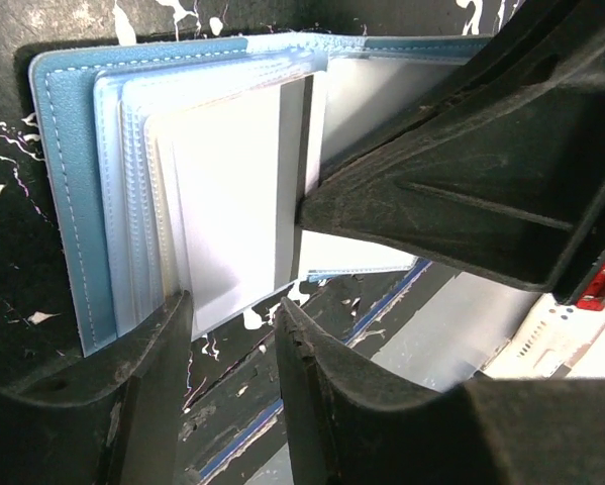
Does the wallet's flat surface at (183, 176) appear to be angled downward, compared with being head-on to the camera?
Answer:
yes
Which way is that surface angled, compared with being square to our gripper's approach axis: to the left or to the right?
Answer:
right
